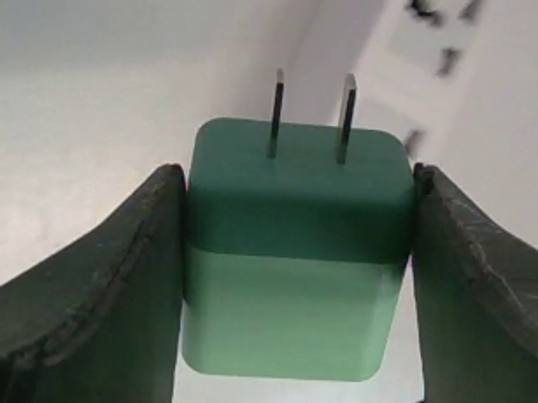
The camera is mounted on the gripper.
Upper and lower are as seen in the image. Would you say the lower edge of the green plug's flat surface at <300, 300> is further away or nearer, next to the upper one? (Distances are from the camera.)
further away
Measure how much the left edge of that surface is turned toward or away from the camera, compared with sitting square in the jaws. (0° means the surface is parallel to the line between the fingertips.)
toward by 4°
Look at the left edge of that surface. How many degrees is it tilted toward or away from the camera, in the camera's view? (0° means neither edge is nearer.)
toward by 4°
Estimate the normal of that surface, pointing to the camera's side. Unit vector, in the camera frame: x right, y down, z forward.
(0.02, 0.61, -0.79)
